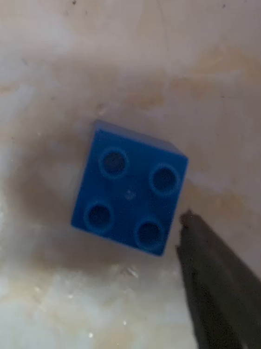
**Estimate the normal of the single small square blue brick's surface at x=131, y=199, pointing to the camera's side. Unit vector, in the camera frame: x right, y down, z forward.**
x=0.16, y=0.26, z=-0.95

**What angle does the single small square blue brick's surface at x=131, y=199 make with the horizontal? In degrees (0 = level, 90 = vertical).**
2°.

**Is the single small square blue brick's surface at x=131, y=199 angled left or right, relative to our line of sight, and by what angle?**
10° right.

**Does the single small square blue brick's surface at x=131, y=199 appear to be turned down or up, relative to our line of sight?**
Down.

